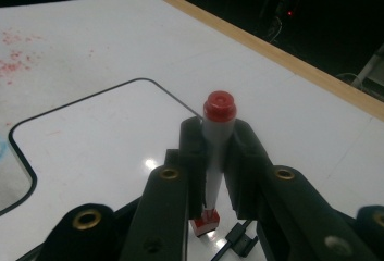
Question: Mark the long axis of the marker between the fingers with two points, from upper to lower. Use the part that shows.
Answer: column 220, row 91 and column 210, row 237

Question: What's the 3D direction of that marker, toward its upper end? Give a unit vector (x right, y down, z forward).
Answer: (-0.01, -0.79, -0.61)

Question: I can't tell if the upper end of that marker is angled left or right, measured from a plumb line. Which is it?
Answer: left

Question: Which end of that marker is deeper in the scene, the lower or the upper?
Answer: the lower end

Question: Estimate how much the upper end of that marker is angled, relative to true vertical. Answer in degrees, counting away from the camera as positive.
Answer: 4

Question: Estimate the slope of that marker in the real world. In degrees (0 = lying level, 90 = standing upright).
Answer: 78°

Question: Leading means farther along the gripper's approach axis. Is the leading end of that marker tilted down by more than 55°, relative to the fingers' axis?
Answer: yes

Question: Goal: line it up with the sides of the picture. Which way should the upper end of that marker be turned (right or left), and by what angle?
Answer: turn it 4° left

